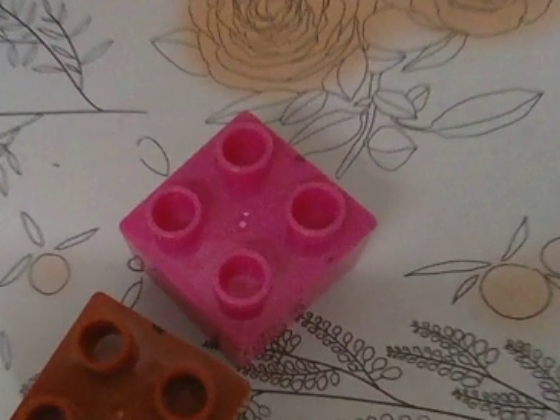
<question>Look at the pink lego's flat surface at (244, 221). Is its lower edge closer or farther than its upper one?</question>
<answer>Closer.</answer>
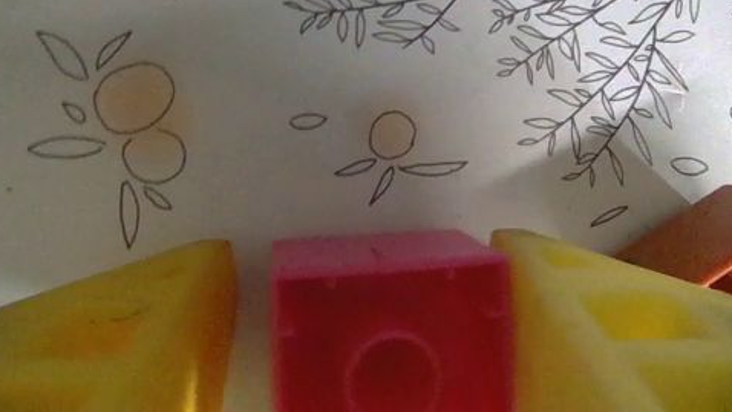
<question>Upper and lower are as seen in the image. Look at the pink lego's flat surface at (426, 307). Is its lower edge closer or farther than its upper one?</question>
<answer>Farther.</answer>
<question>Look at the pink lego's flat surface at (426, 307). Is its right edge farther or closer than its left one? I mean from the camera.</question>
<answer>Farther.</answer>
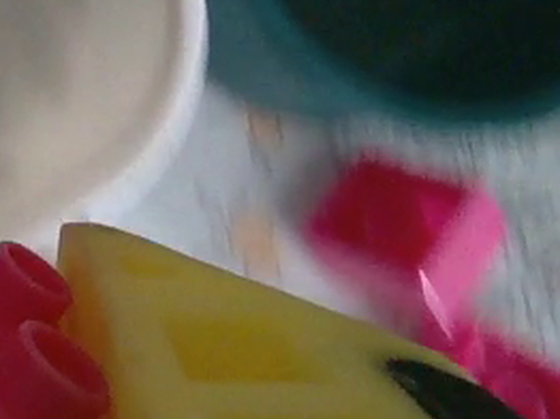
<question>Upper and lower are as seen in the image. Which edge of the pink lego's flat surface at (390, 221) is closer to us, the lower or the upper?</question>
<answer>The lower edge.</answer>
